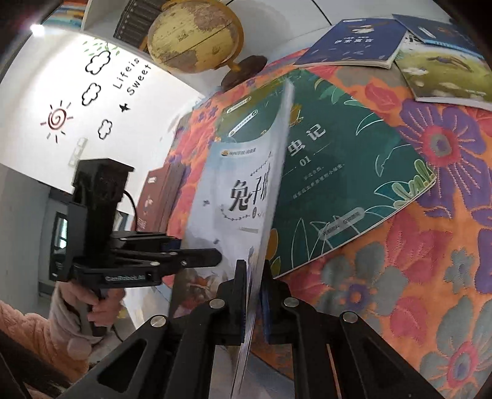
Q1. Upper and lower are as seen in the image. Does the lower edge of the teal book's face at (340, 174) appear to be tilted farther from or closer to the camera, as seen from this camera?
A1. Closer to the camera

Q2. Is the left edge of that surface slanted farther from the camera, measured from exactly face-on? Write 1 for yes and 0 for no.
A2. 1

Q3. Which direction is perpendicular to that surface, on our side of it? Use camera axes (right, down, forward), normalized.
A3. (-0.64, -0.33, -0.70)

